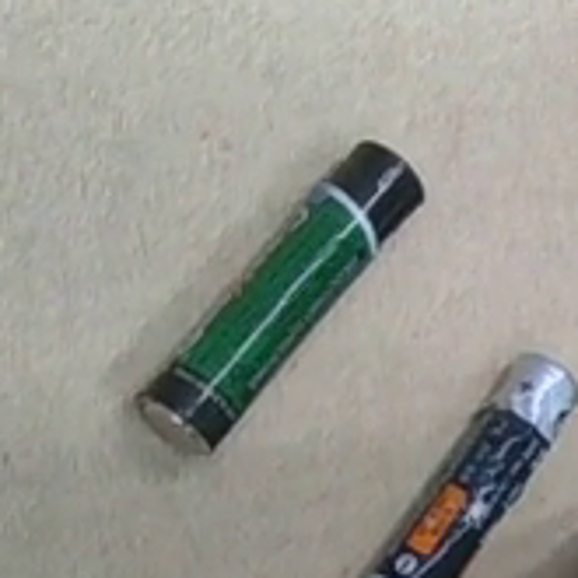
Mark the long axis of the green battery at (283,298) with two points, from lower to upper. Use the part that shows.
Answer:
(165,439) and (400,158)
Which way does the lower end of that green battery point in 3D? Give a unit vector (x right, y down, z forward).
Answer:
[-0.59, 0.71, -0.38]
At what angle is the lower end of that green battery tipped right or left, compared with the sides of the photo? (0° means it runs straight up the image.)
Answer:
40 degrees left.
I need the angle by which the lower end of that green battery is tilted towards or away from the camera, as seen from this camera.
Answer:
22 degrees towards.
